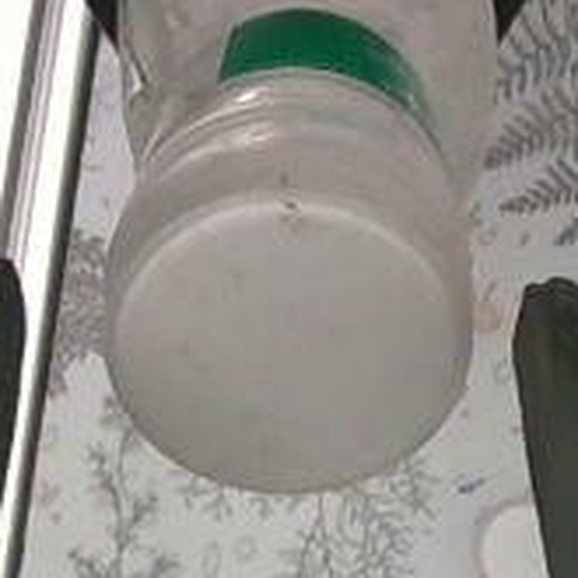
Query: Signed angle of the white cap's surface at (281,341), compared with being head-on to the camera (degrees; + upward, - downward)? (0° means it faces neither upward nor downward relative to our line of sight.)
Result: -27
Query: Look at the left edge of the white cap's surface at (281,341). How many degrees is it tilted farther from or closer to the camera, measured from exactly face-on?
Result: closer by 1°
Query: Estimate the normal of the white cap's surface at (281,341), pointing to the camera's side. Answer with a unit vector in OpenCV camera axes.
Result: (0.02, 0.42, -0.91)
